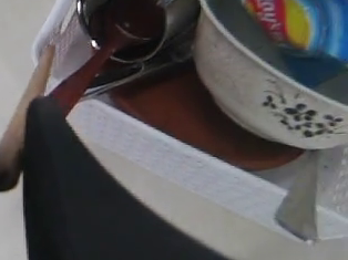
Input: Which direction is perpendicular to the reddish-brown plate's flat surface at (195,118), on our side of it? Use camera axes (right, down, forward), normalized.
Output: x=0.23, y=-0.28, z=-0.93
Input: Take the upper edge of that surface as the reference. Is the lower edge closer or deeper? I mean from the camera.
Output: closer
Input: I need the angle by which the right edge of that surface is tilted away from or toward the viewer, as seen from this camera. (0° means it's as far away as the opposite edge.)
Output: 16 degrees away from the viewer
